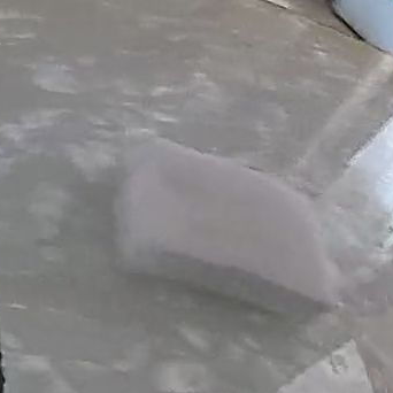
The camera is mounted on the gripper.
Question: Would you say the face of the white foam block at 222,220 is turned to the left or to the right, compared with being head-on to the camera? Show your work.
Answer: Normal (right, down, forward): [0.53, -0.58, -0.62]
Result: To the right.

